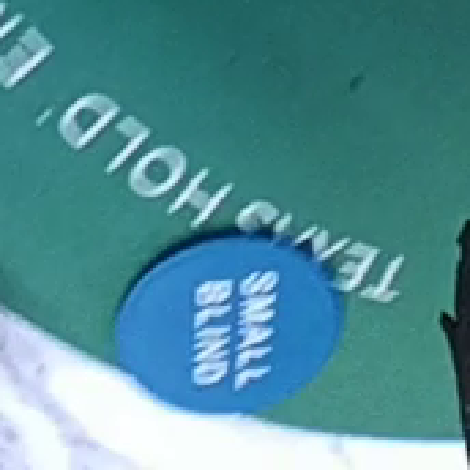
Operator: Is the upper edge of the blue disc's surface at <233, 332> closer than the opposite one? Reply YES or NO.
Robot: YES
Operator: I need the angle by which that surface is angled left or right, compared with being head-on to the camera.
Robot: Right by 9 degrees.
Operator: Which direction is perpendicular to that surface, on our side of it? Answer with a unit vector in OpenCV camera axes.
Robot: (0.14, 0.46, -0.88)
